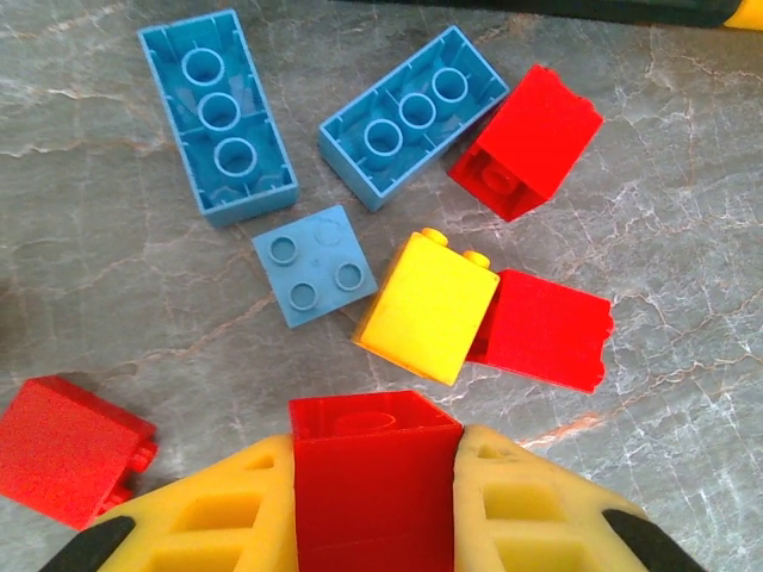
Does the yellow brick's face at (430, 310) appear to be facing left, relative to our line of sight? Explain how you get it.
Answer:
Normal (right, down, forward): (0.16, -0.11, -0.98)
Result: no
